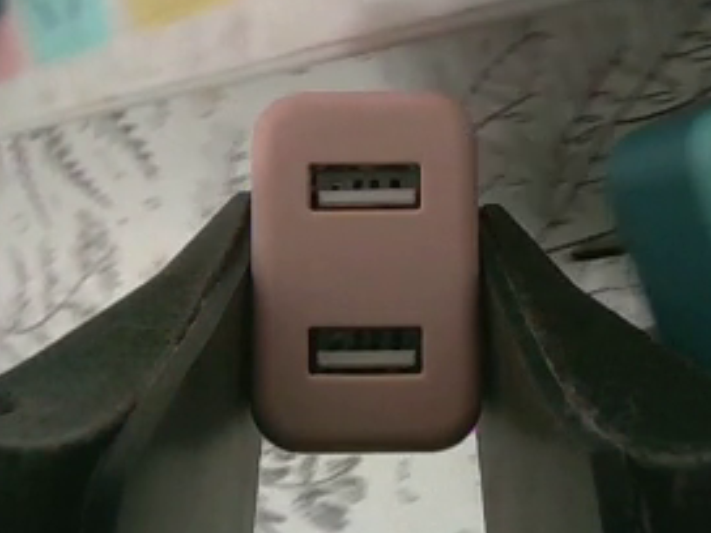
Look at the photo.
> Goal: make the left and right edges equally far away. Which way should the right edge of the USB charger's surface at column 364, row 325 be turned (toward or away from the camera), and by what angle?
Turn it 1° away from the camera.
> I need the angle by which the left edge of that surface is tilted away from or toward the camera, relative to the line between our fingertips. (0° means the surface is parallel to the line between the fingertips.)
0°.
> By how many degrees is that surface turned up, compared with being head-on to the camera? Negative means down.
-11
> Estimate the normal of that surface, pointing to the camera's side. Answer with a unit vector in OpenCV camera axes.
(-0.02, 0.14, -0.99)
